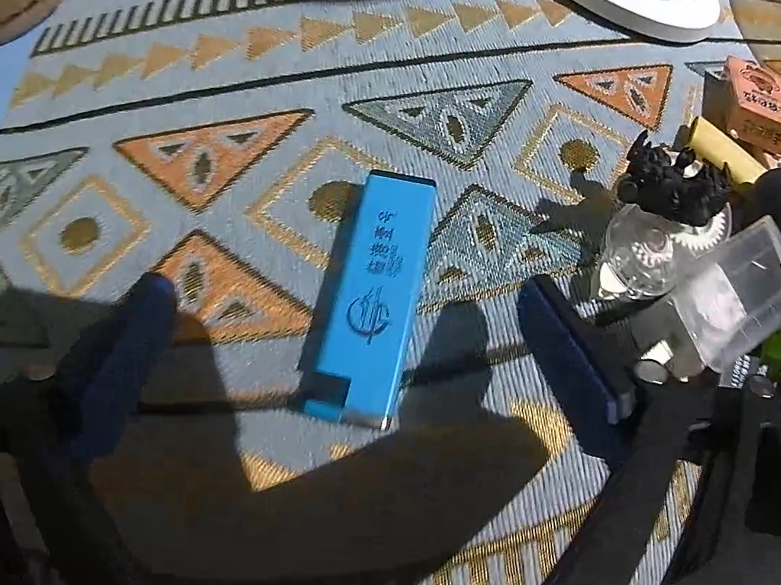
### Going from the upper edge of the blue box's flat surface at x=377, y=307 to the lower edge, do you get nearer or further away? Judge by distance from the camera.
nearer

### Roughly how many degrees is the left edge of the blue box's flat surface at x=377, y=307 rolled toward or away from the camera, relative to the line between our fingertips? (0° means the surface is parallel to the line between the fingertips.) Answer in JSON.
{"direction": "away", "degrees": 1}

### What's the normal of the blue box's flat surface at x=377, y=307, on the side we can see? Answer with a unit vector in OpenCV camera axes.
(0.09, -0.31, -0.95)

